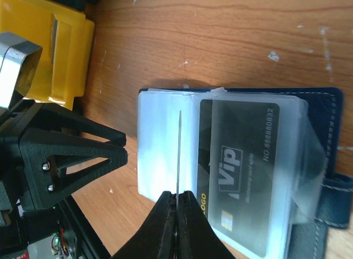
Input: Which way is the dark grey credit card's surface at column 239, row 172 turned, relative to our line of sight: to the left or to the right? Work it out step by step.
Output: Normal (right, down, forward): (-0.76, 0.09, -0.65)
Result: Left
